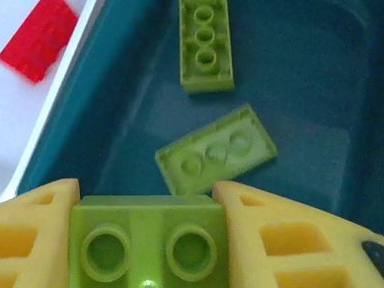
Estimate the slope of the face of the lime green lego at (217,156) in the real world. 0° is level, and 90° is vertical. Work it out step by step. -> Normal (right, down, forward): (-0.15, -0.20, -0.97)
Up: (-0.15, -0.24, -0.96)
Result: 2 deg
